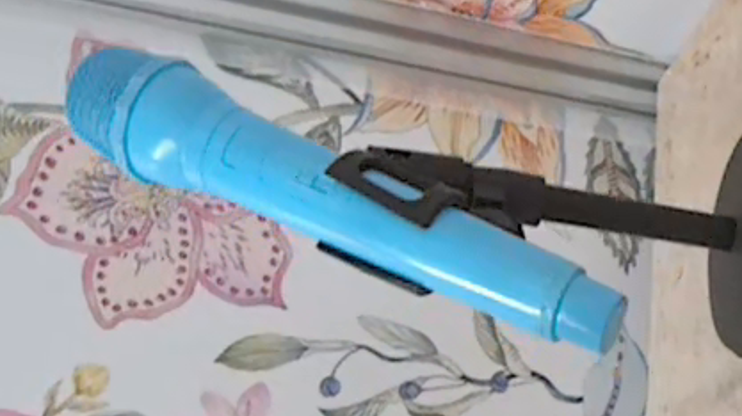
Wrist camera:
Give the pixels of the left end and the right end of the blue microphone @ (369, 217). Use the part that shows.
(70, 81) and (618, 330)
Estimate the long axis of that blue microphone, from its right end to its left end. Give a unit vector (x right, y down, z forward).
(-0.84, -0.36, 0.41)
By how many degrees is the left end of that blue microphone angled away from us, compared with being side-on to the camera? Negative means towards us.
25
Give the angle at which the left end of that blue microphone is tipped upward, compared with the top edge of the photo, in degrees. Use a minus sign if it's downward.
24
